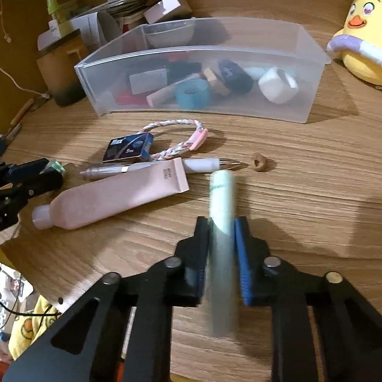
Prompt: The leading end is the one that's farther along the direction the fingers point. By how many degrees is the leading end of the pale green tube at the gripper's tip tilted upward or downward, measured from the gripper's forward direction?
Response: 45 deg upward.

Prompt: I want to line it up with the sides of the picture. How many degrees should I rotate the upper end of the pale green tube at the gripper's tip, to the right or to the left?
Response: 0 deg.

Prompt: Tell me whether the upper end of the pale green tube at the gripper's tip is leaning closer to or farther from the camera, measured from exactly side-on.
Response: Farther from the camera.

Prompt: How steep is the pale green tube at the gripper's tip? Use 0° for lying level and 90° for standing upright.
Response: 6 deg.

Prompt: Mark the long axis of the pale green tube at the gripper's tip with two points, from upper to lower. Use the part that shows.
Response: [222, 170] and [222, 337]

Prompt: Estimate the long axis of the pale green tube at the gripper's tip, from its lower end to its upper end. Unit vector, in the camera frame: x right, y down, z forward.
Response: (0.07, -0.90, 0.43)

